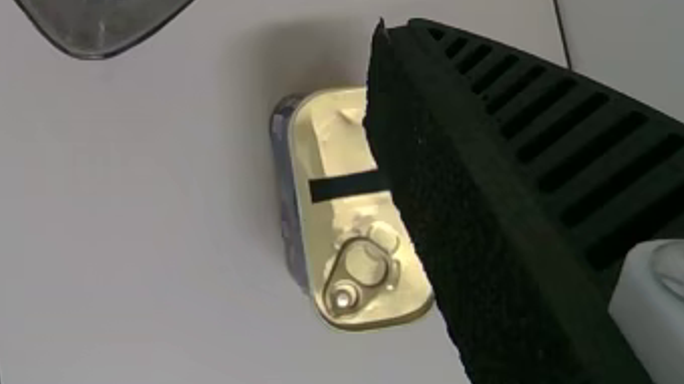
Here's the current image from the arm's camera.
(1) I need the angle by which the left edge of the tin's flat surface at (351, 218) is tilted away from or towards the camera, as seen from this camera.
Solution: 17° towards
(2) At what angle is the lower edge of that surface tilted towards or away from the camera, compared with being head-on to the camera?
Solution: 10° away
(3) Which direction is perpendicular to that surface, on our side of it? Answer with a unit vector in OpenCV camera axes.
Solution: (0.29, 0.14, -0.95)
